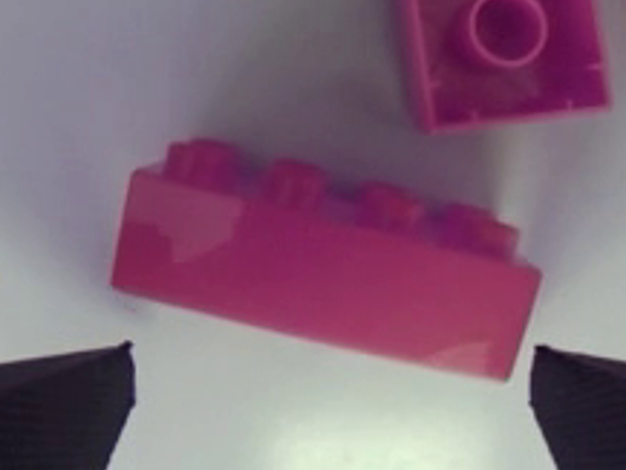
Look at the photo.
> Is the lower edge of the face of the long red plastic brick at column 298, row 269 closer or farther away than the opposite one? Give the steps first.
Normal (right, down, forward): x=-0.05, y=0.18, z=-0.98
Result: Farther away.
